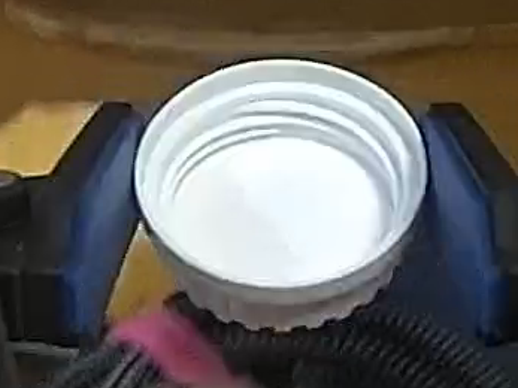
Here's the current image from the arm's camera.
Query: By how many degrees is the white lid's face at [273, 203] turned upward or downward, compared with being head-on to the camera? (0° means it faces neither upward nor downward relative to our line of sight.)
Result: 26 degrees up
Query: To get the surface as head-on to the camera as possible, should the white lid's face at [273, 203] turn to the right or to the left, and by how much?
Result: turn it 3 degrees right
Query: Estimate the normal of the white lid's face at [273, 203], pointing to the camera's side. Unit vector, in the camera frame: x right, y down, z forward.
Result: x=-0.05, y=-0.44, z=-0.90
